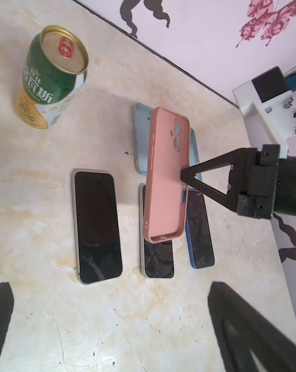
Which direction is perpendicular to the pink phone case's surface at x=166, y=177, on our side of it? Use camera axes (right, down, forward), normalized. x=0.75, y=0.06, z=-0.66
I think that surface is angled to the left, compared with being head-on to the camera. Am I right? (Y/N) N
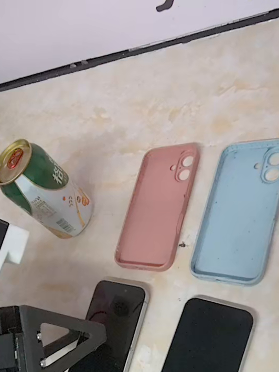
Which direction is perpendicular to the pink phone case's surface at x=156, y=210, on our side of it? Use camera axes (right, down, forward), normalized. x=-0.45, y=-0.56, z=-0.69
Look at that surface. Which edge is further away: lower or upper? Upper
